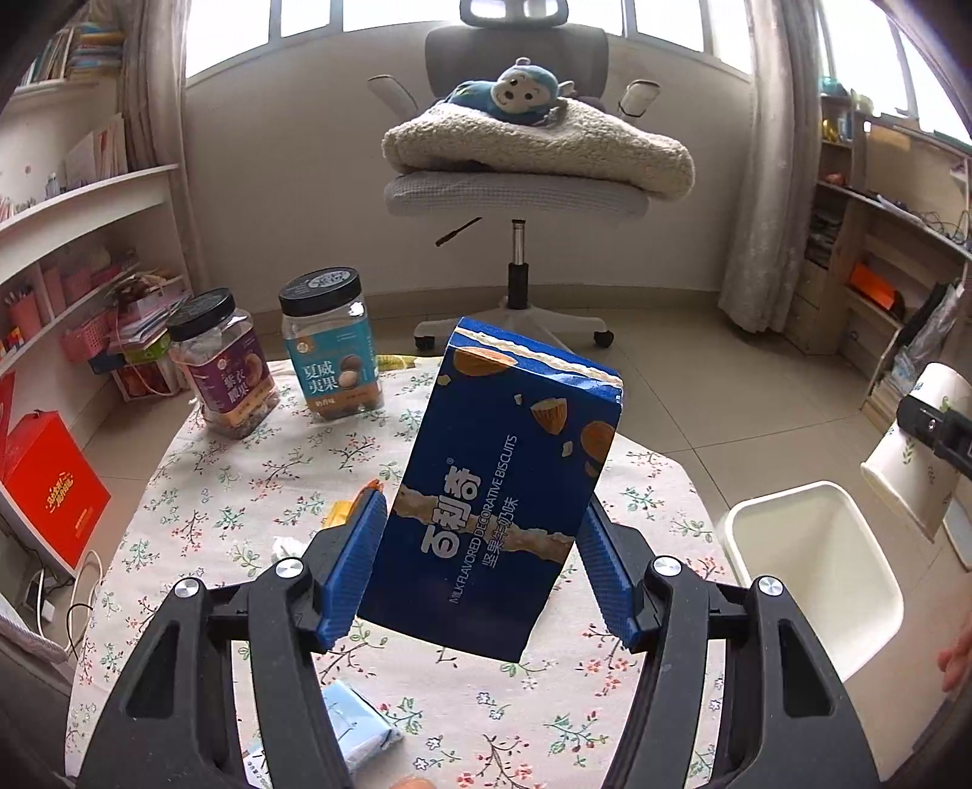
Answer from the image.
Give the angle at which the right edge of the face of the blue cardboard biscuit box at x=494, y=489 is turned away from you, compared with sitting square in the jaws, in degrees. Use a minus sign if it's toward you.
-1
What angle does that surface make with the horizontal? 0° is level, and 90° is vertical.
48°
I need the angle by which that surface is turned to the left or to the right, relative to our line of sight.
right by 3°
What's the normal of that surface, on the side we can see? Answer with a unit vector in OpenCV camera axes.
[0.02, -0.09, -1.00]
